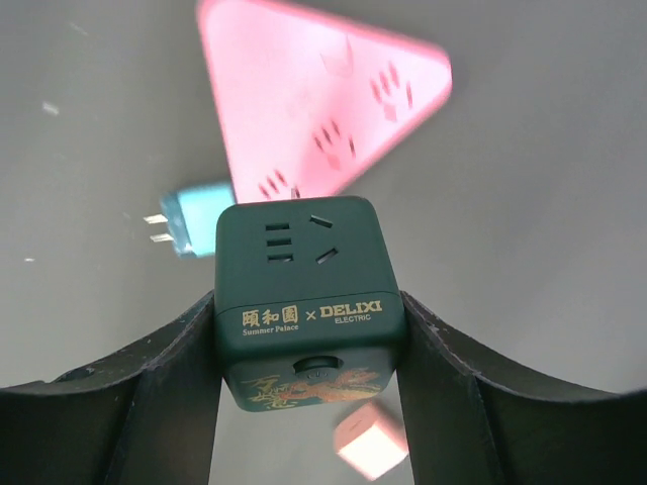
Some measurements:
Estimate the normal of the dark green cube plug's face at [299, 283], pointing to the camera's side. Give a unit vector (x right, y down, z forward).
x=0.04, y=-0.59, z=-0.81
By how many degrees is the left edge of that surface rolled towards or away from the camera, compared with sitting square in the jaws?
towards by 2°
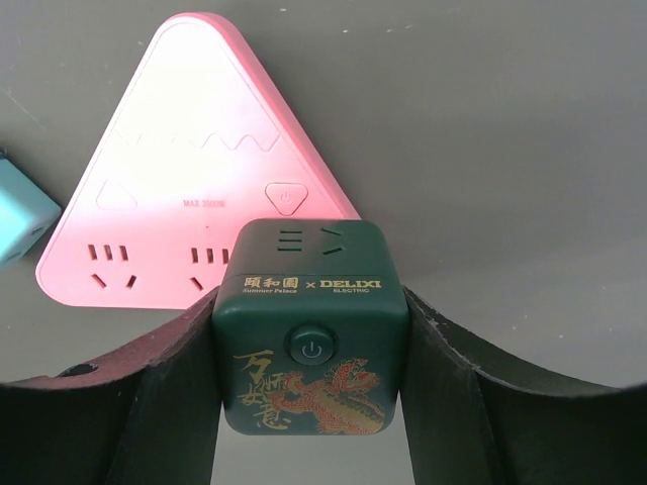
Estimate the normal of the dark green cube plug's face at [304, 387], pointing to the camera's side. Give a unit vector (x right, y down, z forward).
x=0.05, y=0.43, z=-0.90
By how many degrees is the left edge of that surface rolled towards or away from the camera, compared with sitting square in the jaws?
towards by 2°
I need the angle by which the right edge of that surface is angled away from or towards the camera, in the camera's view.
away by 1°
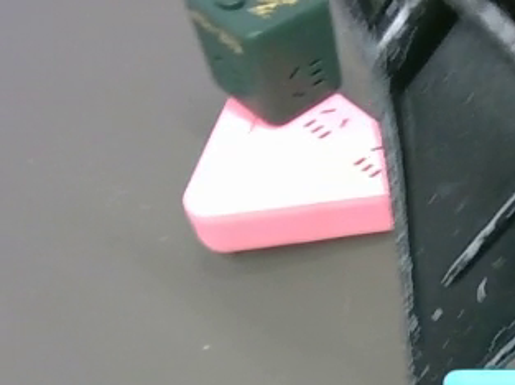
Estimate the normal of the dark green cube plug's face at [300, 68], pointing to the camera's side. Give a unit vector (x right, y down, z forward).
x=0.55, y=0.50, z=-0.67
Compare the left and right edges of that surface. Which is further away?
right
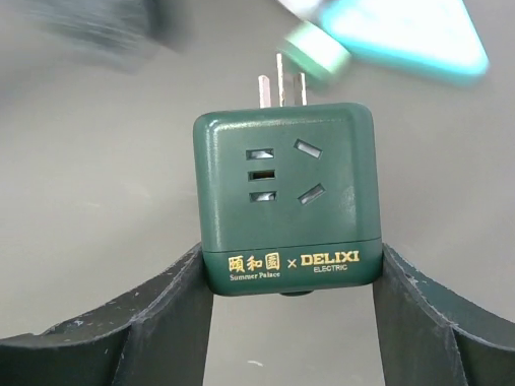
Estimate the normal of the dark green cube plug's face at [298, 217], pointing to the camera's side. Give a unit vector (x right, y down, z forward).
x=-0.08, y=0.03, z=-1.00
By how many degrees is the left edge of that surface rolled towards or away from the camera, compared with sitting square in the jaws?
towards by 2°
